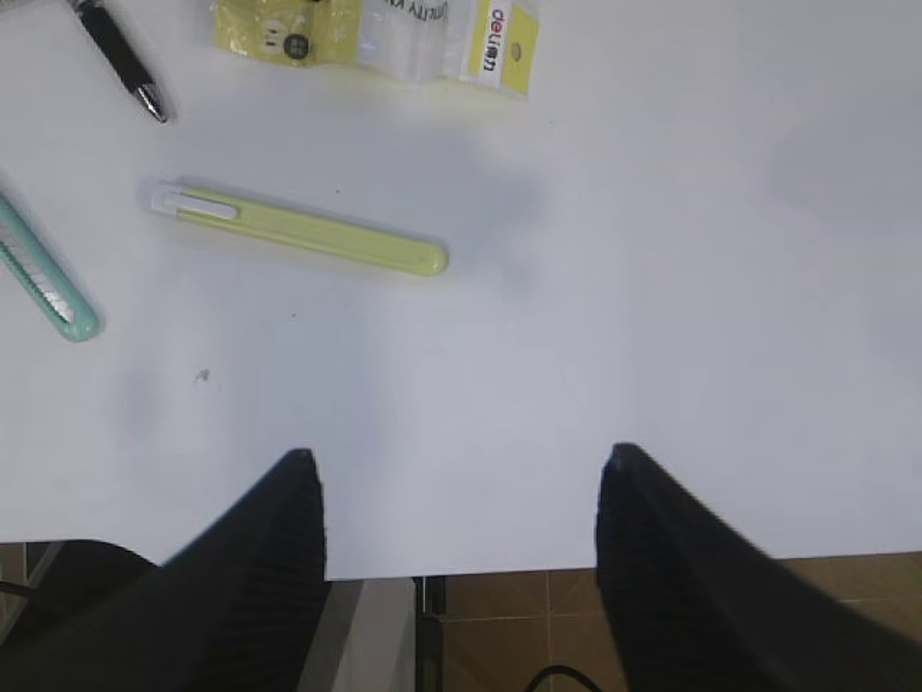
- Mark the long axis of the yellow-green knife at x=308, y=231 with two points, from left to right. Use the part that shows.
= x=153, y=192 and x=446, y=266
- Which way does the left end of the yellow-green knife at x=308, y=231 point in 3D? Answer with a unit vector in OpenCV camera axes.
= [-0.97, -0.23, -0.08]
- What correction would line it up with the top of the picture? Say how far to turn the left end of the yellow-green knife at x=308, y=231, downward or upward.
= turn it 14 deg downward
